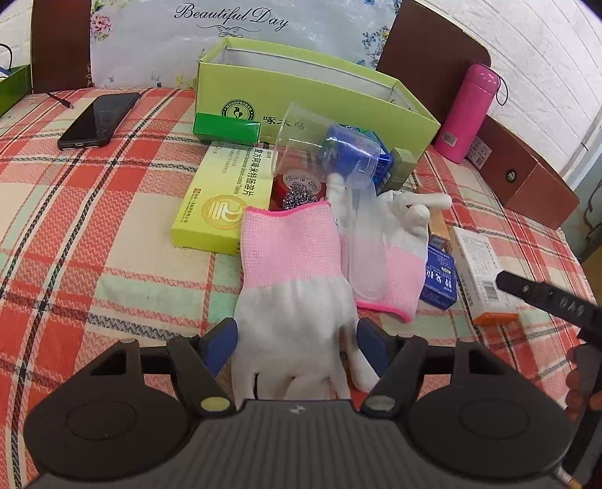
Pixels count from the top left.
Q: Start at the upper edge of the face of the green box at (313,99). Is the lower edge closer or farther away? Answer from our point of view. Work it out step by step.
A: Normal (right, down, forward): [0.05, 0.80, -0.59]
Result: Farther away.
